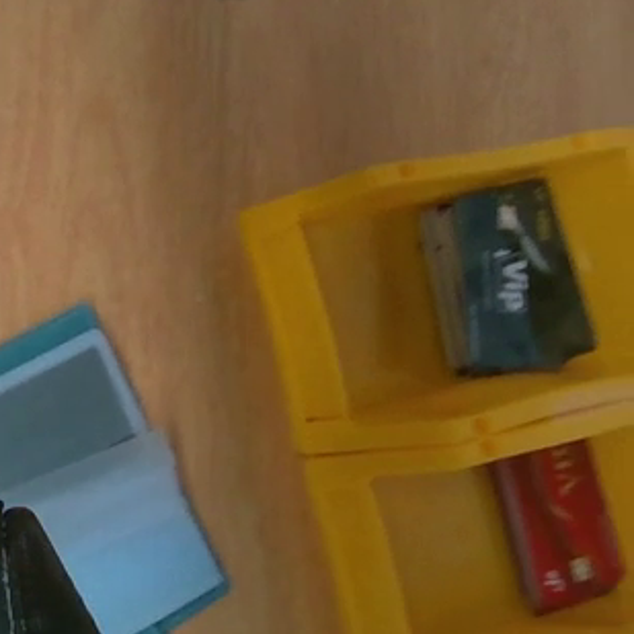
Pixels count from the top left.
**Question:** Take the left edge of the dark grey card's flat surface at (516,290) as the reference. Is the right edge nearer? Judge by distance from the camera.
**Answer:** No

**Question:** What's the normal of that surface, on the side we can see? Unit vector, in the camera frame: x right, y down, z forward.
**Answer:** x=0.49, y=-0.06, z=-0.87

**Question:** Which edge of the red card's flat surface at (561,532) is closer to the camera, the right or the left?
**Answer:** The left edge

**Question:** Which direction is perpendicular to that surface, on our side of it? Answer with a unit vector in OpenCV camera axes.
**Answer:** x=0.53, y=-0.02, z=-0.85

